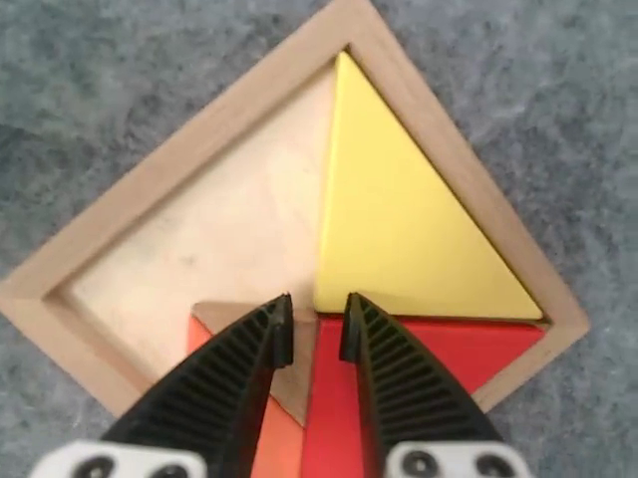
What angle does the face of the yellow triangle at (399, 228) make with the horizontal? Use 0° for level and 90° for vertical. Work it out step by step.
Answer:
Normal (right, down, forward): [0.09, 0.18, -0.98]
Up: [0.14, 0.17, -0.98]
Result: 3 degrees
